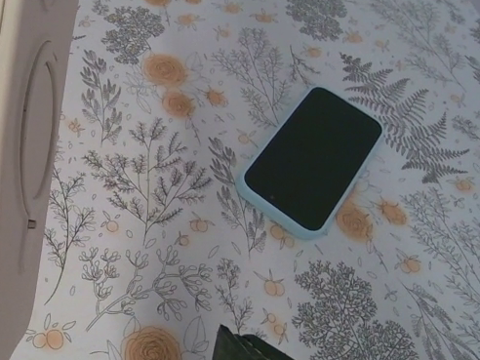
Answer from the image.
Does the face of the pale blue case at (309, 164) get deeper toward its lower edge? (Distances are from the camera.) no
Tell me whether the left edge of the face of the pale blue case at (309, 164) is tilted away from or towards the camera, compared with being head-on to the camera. towards the camera
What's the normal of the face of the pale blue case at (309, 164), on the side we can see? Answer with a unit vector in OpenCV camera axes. [0.40, -0.50, -0.76]
